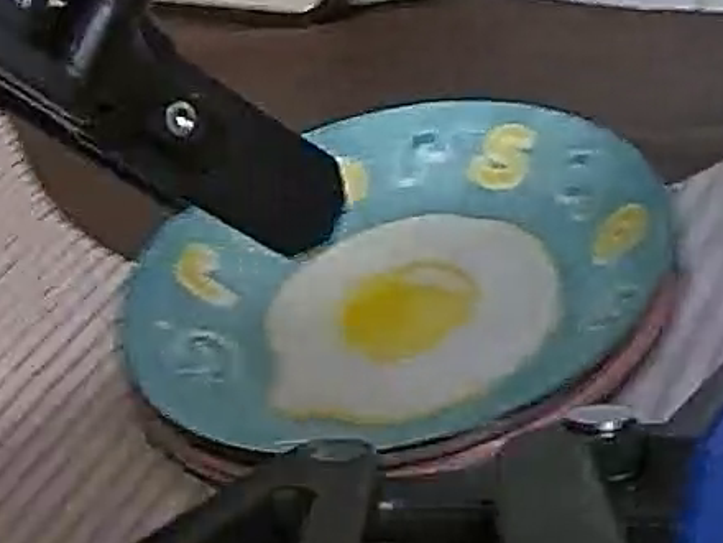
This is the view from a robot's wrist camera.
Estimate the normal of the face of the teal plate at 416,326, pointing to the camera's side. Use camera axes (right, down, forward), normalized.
(-0.25, -0.80, -0.54)
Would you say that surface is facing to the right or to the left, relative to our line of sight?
Left
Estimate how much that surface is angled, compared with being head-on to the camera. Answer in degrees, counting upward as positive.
53
